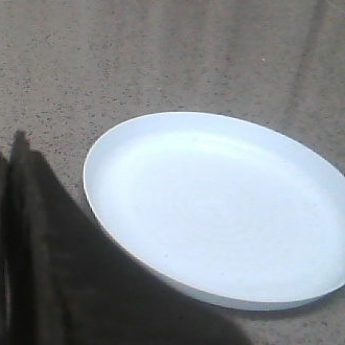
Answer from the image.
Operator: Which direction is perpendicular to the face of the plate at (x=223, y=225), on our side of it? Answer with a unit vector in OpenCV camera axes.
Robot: (0.13, -0.78, -0.62)
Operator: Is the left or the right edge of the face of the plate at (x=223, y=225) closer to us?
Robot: Left
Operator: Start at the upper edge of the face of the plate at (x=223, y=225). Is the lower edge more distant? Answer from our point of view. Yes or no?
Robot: No
